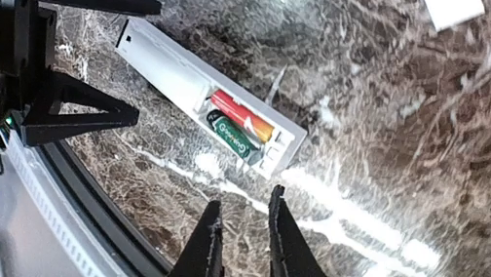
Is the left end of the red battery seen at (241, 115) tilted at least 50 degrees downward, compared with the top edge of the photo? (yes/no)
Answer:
no
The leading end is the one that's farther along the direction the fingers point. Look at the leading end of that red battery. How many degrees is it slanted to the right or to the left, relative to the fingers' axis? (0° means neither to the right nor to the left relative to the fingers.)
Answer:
49 degrees left
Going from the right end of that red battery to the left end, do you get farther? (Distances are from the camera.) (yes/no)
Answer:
yes
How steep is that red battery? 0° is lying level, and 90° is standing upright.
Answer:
1 degree
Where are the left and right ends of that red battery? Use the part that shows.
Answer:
(212, 94) and (271, 136)
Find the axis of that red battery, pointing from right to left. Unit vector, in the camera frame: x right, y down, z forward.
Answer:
[-0.75, -0.55, 0.37]
